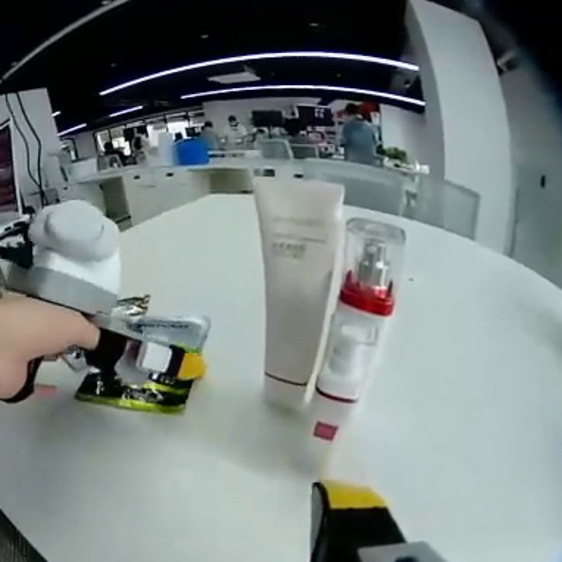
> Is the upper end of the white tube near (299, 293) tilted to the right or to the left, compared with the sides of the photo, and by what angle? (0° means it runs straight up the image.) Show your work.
Ends: upper (302, 179); lower (282, 407)
Result: 5 degrees to the right.
